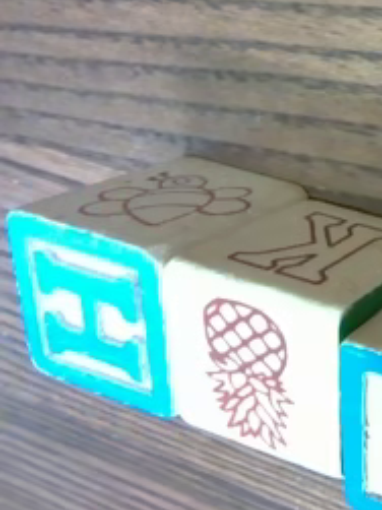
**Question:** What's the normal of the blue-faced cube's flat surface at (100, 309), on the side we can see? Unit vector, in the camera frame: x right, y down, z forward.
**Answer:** x=-0.73, y=0.36, z=-0.58

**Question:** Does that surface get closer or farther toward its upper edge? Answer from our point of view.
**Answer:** closer

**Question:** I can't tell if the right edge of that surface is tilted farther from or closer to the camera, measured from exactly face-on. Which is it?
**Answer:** closer

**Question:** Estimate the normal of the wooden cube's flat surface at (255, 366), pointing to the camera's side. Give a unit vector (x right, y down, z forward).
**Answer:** x=-0.73, y=0.36, z=-0.58

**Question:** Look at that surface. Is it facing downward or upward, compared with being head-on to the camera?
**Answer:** down

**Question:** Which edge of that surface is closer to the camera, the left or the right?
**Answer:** right

